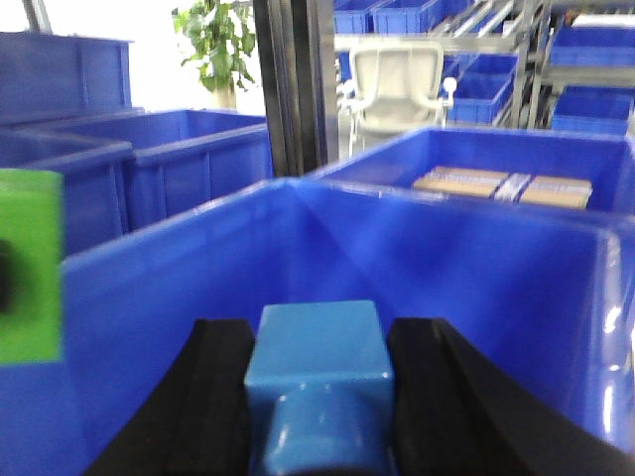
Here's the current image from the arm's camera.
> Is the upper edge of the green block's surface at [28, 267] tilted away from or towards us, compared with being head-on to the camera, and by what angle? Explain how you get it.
Normal (right, down, forward): x=0.54, y=0.24, z=-0.81
Result: towards us by 17 degrees
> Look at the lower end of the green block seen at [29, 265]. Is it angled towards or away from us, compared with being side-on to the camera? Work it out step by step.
Ends: lower [28, 363]; upper [29, 169]
Axis, upper to lower (right, down, forward): x=-0.11, y=0.97, z=0.22
Result: away from us
